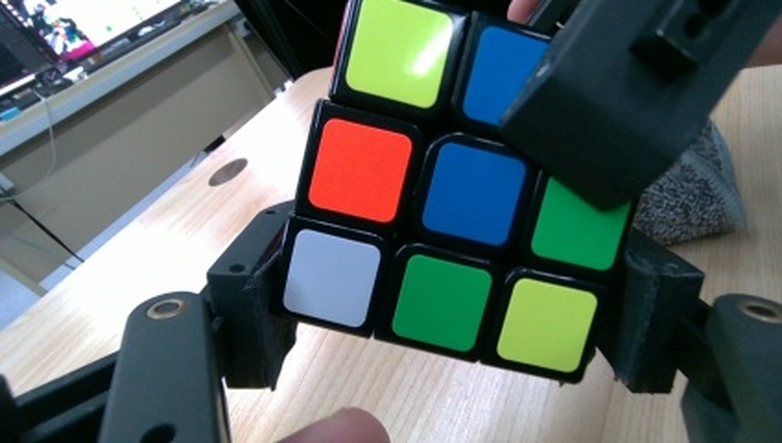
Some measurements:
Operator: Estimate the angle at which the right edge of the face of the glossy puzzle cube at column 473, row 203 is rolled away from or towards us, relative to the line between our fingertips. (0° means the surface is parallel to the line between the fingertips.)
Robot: Towards by 3 degrees.
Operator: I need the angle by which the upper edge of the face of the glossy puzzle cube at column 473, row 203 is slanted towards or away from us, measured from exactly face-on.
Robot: Towards by 3 degrees.
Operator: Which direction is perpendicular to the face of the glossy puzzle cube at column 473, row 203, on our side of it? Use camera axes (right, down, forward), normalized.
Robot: (-0.05, 0.10, -0.99)
